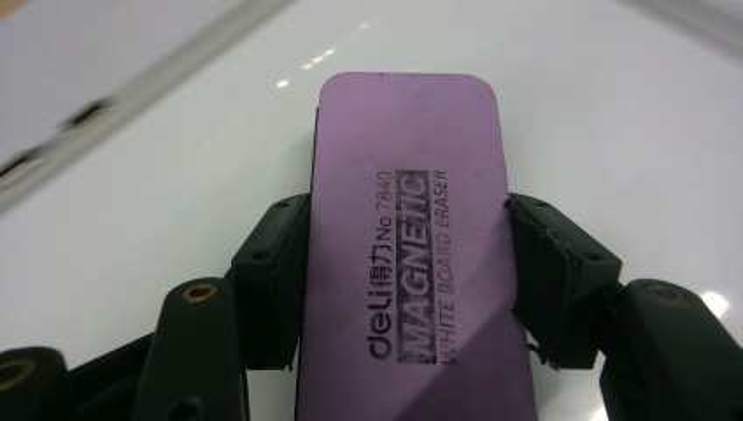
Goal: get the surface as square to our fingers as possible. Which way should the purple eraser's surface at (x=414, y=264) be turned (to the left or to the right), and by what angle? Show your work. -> Normal (right, down, forward): x=0.02, y=-0.36, z=-0.93
Fingers: x=0.00, y=-0.30, z=0.95
Result: turn it 2 deg left
